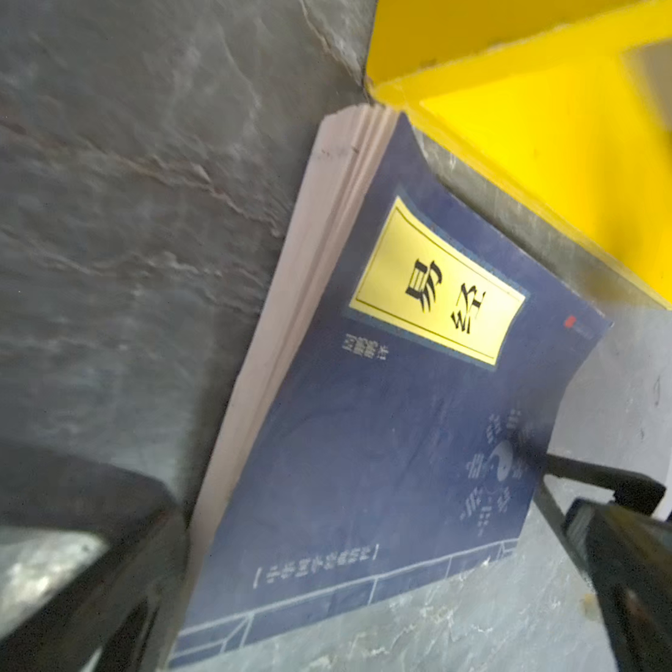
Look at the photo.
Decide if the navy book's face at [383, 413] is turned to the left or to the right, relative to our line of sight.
right
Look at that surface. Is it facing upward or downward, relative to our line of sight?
down
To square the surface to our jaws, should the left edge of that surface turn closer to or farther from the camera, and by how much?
turn it 41° farther from the camera
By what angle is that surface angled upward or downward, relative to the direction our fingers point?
8° up
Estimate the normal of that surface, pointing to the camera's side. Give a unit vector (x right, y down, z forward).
x=0.60, y=0.29, z=-0.75
